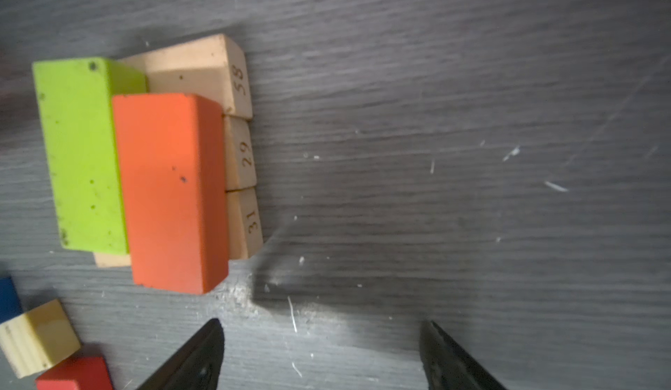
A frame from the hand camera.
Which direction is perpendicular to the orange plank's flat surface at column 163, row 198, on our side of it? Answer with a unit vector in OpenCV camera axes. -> x=-0.11, y=0.13, z=-0.98
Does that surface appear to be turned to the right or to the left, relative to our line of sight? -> Left.
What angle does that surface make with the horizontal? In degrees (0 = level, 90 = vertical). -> 3 degrees.
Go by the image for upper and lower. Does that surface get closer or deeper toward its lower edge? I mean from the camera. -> Deeper.
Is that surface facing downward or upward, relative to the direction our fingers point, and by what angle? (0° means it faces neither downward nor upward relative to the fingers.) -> Up by 19 degrees.
